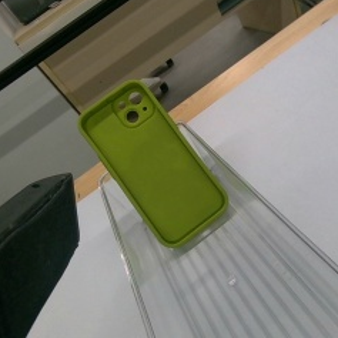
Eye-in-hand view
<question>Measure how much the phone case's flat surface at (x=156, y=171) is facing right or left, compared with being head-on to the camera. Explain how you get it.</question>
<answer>Normal (right, down, forward): (-0.06, -0.10, -0.99)
Result: 6° left</answer>
